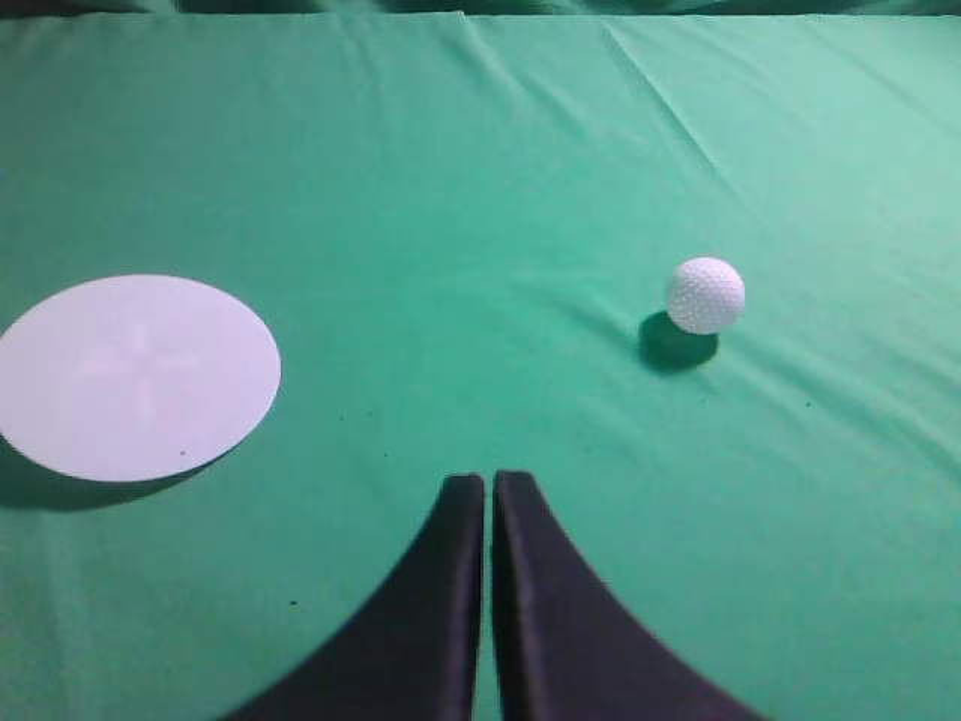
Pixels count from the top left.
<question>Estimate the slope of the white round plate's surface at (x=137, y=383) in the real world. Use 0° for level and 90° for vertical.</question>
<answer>6°</answer>
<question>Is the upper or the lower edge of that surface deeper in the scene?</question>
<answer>upper</answer>
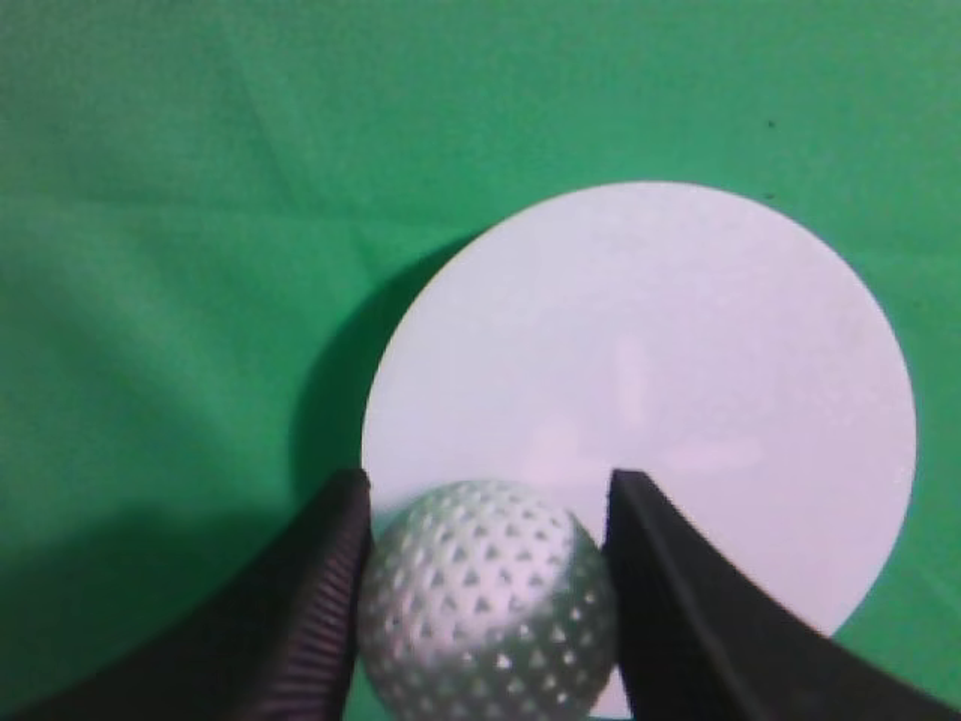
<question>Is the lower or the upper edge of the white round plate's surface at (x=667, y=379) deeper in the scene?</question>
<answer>lower</answer>
